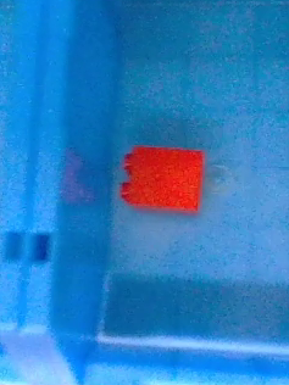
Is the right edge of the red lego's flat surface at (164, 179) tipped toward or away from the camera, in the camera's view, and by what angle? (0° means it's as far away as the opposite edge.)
Toward by 5 degrees.
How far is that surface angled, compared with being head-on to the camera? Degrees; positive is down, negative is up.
-8
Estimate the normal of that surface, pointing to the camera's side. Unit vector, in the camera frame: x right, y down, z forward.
[-0.12, -0.11, -0.99]
